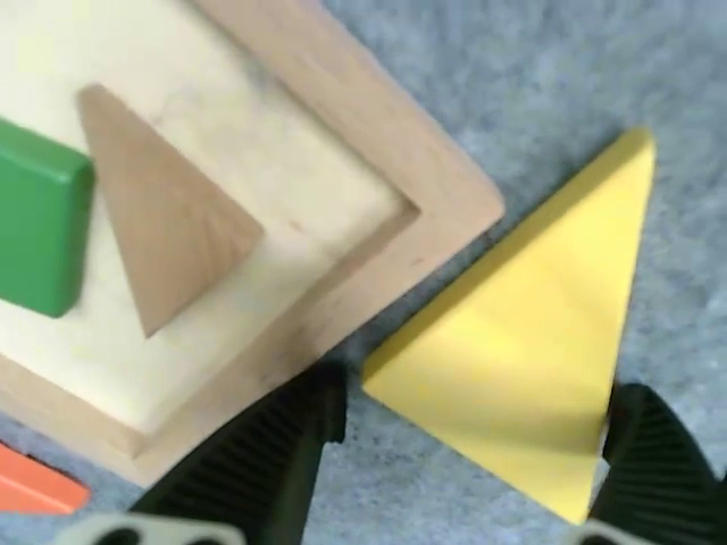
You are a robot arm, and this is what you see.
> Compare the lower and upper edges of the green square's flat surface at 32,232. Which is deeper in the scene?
lower
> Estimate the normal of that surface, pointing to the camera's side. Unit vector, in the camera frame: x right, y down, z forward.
[-0.05, 0.59, -0.81]
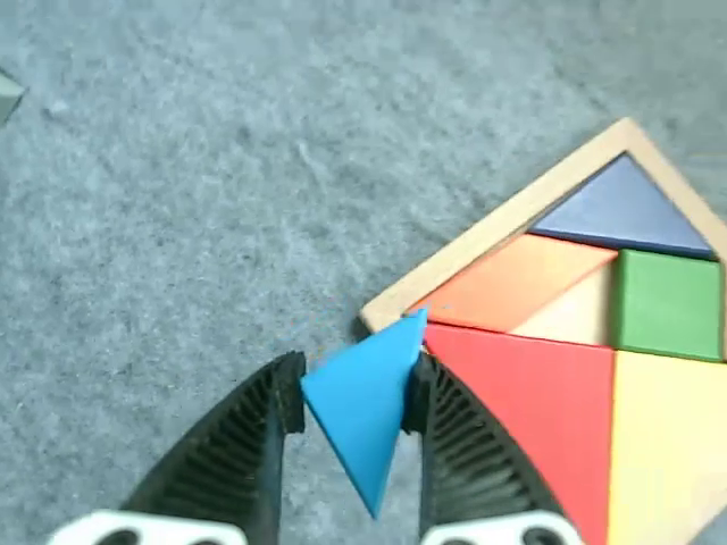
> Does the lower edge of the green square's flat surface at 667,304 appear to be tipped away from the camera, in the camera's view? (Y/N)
N
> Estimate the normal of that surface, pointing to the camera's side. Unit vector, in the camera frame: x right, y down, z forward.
[0.05, -0.24, -0.97]
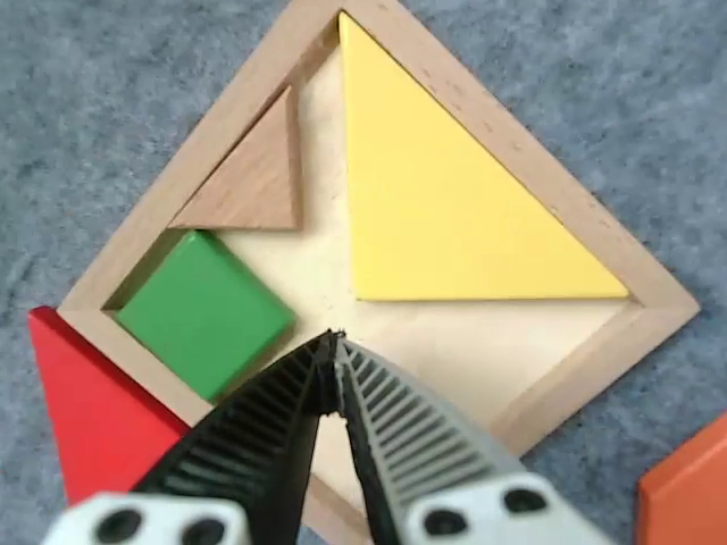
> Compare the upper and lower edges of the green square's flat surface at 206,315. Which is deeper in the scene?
lower
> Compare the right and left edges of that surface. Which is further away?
left
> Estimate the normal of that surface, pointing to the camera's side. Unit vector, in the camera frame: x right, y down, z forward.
[-0.14, 0.20, -0.97]
